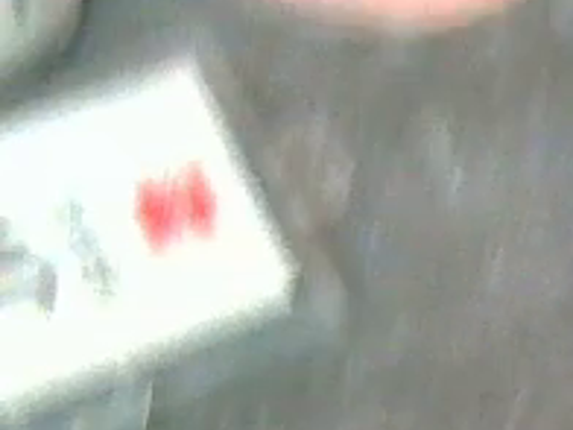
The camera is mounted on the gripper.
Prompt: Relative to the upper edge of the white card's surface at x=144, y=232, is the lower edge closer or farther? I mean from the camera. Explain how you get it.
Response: Normal (right, down, forward): x=-0.33, y=-0.52, z=-0.79
Result: closer

